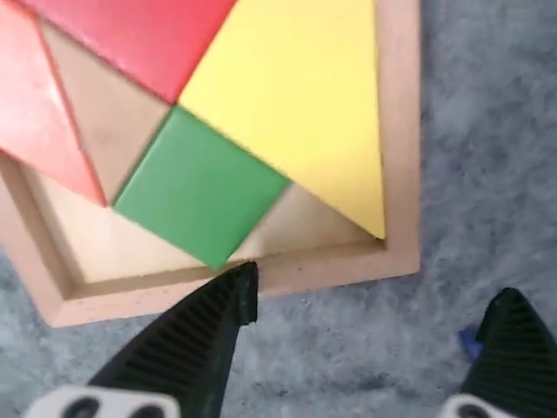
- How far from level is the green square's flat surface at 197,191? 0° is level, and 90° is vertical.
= 1 degree
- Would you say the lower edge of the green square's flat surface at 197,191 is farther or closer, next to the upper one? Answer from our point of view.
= farther
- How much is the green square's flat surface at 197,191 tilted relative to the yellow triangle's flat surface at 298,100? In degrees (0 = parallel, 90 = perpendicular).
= 2 degrees
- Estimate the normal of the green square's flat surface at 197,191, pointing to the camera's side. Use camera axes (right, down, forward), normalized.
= [0.02, 0.41, -0.91]
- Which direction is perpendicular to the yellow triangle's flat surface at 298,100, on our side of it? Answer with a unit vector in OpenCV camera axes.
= [0.03, 0.37, -0.93]
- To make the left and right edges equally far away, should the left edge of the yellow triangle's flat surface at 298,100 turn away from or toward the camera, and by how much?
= turn it 4 degrees away from the camera
